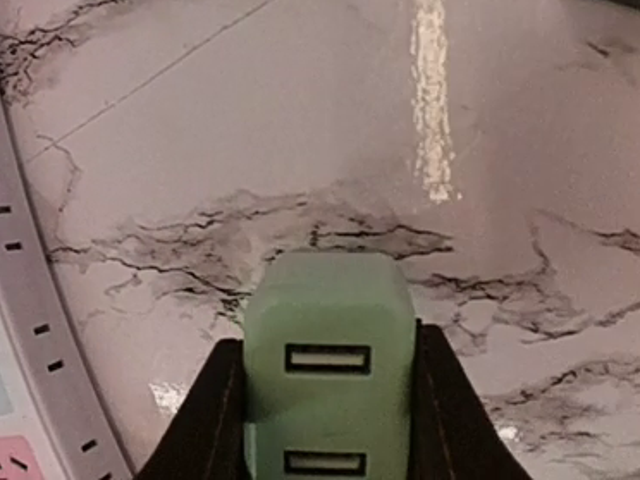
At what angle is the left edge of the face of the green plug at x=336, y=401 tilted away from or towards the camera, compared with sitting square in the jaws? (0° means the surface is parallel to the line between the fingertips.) away by 8°
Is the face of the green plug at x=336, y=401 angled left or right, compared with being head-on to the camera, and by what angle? left by 6°
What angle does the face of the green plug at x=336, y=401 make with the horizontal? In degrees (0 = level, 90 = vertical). 10°
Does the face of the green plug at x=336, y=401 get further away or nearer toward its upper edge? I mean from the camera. nearer
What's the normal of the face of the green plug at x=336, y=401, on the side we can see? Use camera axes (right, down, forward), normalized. [-0.12, 0.15, -0.98]
